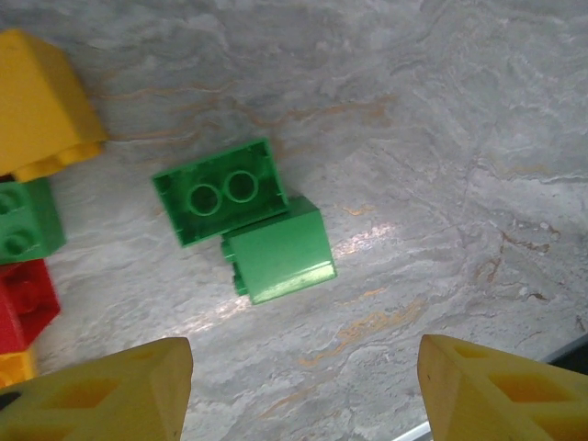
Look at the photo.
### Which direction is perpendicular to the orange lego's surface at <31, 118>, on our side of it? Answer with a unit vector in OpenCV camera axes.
x=0.20, y=0.25, z=-0.95

